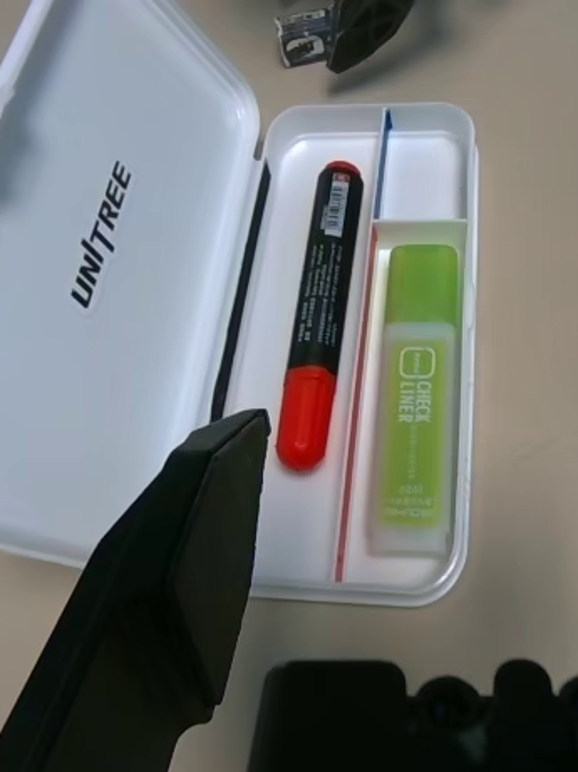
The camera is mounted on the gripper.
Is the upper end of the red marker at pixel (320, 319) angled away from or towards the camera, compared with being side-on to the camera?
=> Away
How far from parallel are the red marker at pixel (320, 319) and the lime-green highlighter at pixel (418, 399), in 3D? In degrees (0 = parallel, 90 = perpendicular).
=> 1°
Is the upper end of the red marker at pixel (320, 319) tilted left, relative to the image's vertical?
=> No
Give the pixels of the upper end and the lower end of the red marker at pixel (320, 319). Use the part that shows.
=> (344, 161) and (298, 470)
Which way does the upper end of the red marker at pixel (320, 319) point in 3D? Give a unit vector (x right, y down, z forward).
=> x=0.15, y=-0.90, z=0.41
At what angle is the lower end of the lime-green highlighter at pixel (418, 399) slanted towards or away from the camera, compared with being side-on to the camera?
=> Towards by 26°
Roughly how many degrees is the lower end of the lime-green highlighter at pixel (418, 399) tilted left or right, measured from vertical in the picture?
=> Left by 3°
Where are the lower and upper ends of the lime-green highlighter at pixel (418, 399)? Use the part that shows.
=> (410, 553) and (427, 244)
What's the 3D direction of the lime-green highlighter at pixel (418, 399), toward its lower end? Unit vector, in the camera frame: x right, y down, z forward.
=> x=-0.13, y=0.90, z=-0.42
